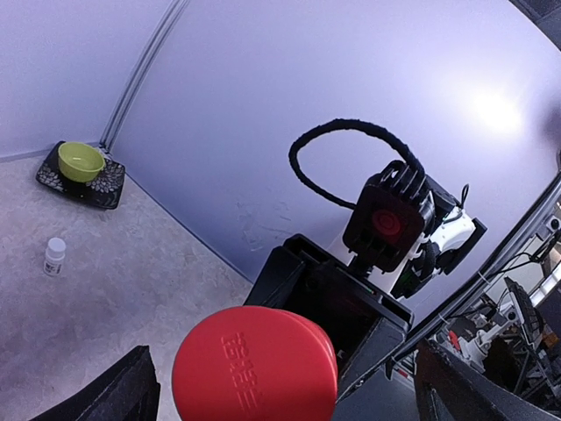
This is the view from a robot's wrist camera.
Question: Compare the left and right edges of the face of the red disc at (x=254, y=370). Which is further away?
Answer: left

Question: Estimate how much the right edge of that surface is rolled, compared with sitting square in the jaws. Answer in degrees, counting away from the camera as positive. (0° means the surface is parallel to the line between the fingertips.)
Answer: -5

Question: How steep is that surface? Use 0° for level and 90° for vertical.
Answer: 55°

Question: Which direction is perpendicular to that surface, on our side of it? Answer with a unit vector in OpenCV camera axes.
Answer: (-0.11, -0.42, -0.90)

